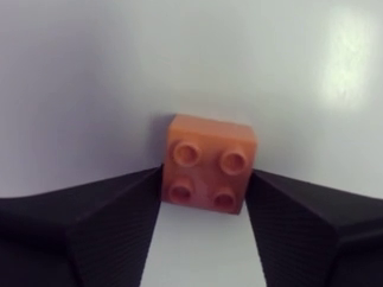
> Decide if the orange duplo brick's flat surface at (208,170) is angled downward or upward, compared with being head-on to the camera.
Down.
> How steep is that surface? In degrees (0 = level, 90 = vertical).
1 degree.
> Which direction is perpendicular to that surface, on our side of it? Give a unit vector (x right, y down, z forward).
x=-0.09, y=0.37, z=-0.93
